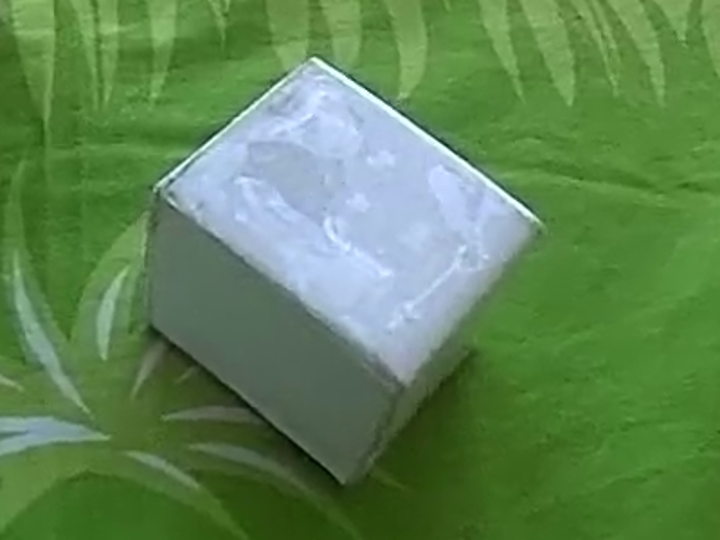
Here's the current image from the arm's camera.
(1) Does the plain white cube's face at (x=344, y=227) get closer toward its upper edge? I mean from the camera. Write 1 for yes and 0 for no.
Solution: 0
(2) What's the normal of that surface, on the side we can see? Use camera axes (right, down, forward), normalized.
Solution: x=0.23, y=-0.55, z=-0.80
